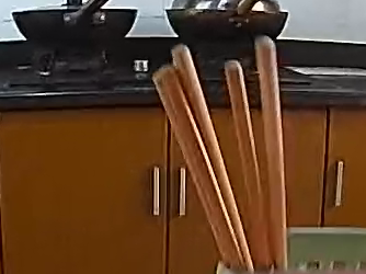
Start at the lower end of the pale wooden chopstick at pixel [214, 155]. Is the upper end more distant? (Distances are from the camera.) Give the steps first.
Ends: upper [177, 44]; lower [248, 267]
Axis, lower to upper (right, down, forward): x=-0.28, y=-0.83, z=-0.48
Result: No

